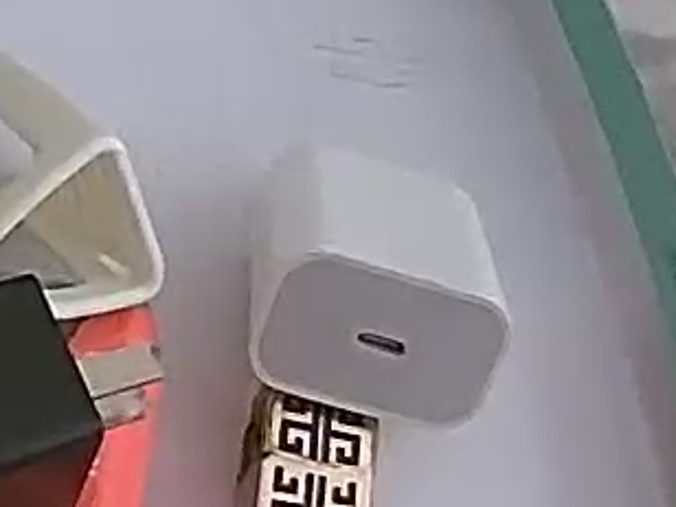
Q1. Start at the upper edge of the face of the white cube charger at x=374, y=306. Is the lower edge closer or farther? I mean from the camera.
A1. farther

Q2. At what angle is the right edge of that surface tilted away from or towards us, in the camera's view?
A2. away by 6 degrees

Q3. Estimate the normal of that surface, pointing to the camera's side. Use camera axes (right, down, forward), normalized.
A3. (0.07, 0.45, -0.89)

